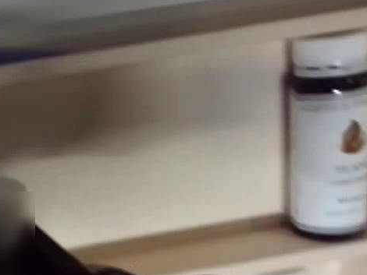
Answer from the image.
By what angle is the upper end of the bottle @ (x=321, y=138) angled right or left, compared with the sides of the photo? 2 degrees left
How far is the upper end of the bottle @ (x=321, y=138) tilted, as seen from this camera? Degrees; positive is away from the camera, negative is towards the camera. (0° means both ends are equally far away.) -12
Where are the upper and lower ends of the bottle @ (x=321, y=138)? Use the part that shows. (x=317, y=35) and (x=325, y=239)
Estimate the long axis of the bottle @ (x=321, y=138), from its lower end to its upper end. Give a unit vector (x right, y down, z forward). [-0.09, -0.98, -0.19]
